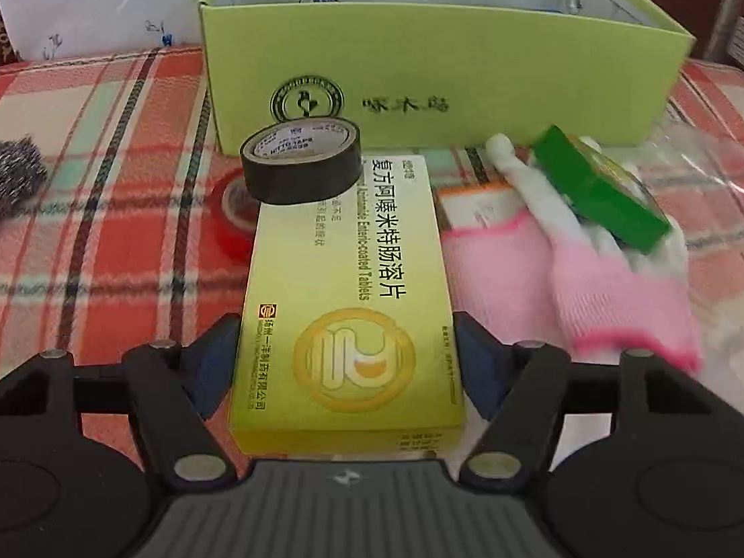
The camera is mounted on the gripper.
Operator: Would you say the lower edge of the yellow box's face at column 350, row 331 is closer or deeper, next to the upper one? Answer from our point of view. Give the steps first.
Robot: Normal (right, down, forward): [0.01, -0.59, -0.81]
Result: Closer
